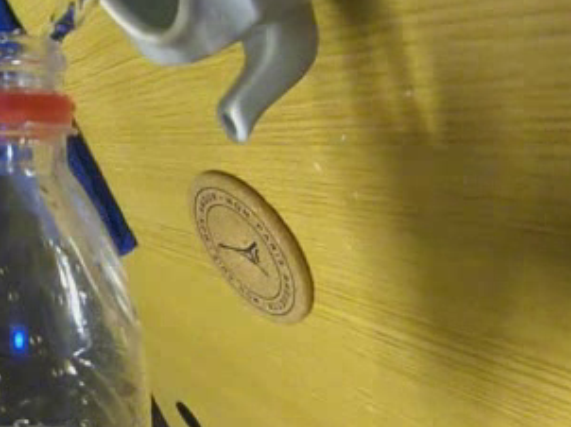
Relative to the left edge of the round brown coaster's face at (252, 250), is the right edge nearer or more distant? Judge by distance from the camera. Nearer
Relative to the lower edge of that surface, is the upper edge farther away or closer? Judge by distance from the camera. Closer
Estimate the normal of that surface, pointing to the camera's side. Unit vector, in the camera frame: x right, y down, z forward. x=-0.75, y=0.45, z=-0.48
